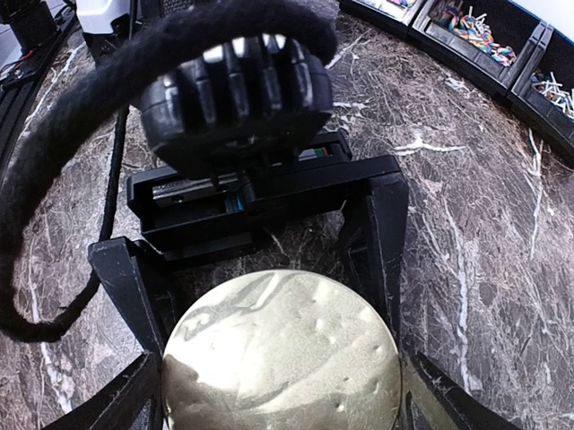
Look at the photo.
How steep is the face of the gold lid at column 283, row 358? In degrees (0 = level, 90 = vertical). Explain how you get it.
Normal (right, down, forward): (0.00, -0.48, -0.87)
Up: (0.03, -0.47, -0.88)
Result: 2°
